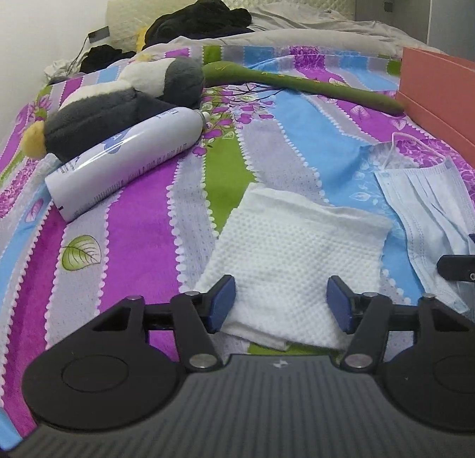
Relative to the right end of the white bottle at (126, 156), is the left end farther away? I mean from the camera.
Nope

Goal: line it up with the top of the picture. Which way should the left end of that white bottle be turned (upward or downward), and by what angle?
Turn it up by 32°

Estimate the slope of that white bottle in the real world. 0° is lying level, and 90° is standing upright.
0°

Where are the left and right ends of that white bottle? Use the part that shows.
(55, 206) and (203, 114)

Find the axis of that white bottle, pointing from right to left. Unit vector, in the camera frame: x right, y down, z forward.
(-0.67, 0.59, -0.45)

